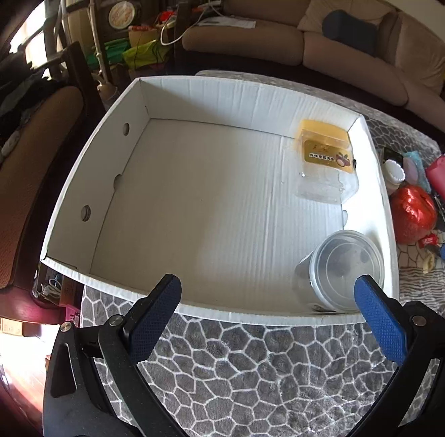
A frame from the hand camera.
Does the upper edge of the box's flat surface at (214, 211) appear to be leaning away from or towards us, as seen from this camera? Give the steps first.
Normal (right, down, forward): x=0.00, y=-0.38, z=-0.92
Result: away
